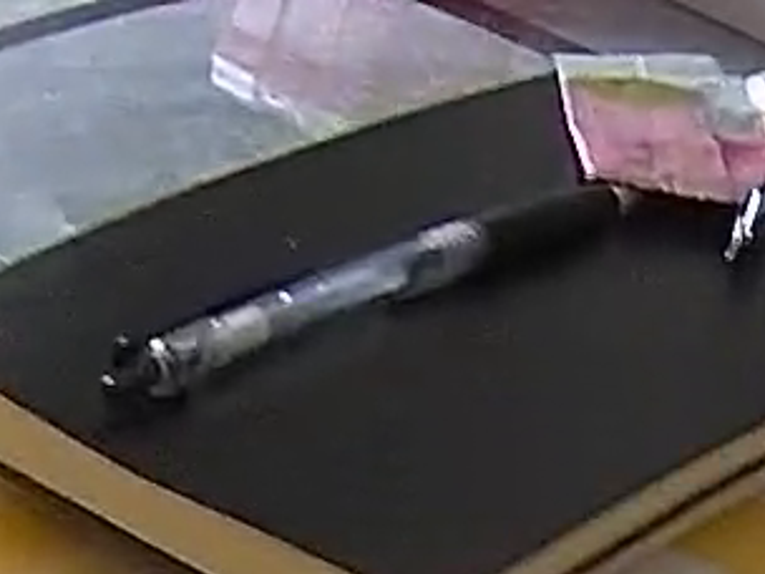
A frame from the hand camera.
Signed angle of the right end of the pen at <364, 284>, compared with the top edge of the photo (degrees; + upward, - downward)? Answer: 20
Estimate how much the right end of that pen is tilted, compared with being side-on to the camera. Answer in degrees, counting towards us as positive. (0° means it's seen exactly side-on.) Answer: -43
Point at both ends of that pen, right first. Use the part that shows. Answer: <631, 200> and <104, 389>
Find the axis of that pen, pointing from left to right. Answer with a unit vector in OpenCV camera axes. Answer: [0.70, -0.20, 0.68]
